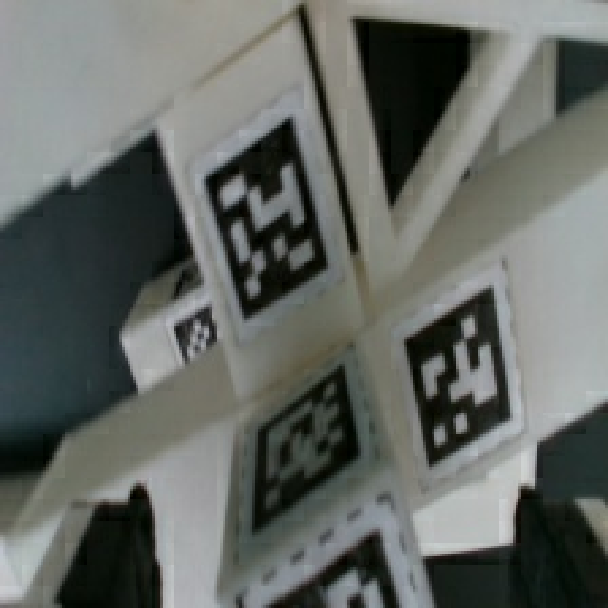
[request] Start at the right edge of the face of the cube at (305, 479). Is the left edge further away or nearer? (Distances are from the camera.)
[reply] further away
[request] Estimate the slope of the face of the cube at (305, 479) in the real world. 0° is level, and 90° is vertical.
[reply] 89°
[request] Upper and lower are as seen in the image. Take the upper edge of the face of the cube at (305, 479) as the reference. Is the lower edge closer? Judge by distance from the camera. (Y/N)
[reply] Y
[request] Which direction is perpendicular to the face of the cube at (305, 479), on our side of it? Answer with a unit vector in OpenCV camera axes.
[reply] [-0.40, -0.85, -0.33]
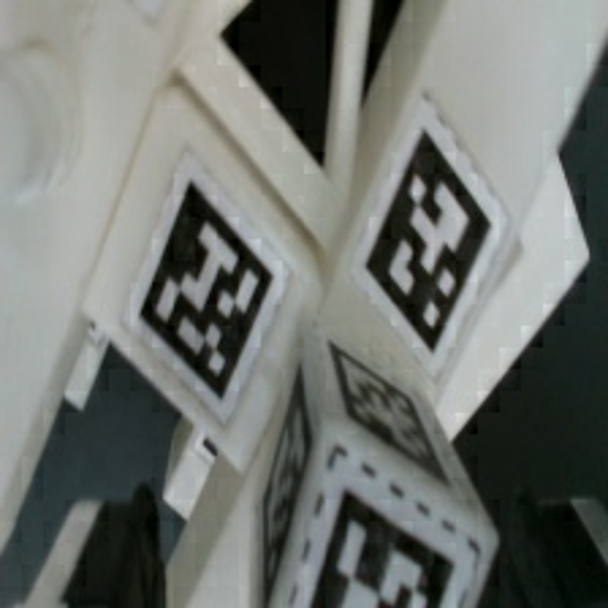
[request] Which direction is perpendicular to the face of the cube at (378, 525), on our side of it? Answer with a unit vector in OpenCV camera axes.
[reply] [0.07, 0.28, -0.96]
